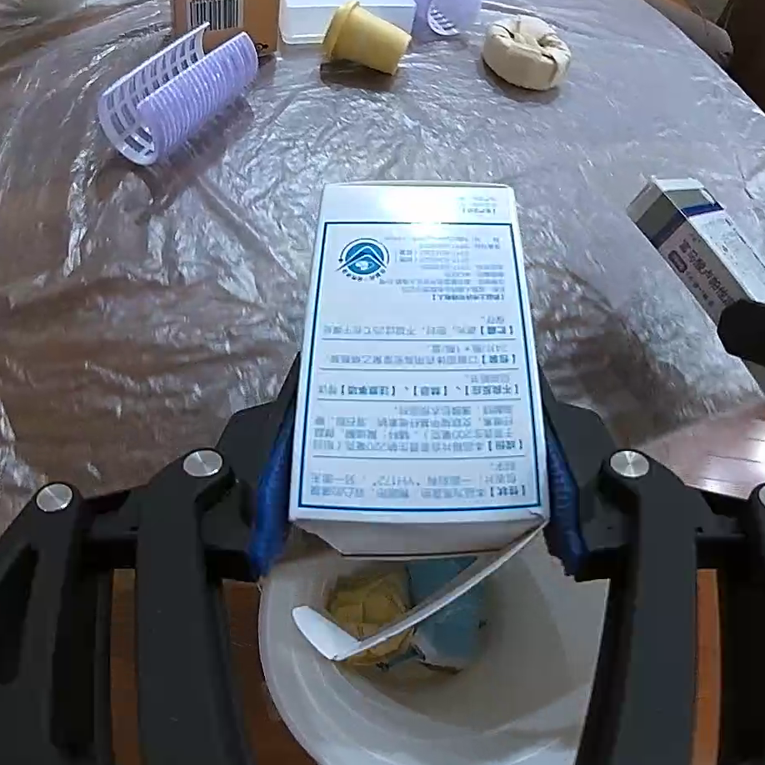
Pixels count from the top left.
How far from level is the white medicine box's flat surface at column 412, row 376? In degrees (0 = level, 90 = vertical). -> 11 degrees
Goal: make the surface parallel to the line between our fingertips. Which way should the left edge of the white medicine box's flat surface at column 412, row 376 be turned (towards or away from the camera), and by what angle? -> turn it 1 degree away from the camera
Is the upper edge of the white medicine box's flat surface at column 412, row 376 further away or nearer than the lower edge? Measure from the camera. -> further away
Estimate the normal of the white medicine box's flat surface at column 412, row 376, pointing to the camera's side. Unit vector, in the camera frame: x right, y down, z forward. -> x=-0.03, y=-0.34, z=-0.94
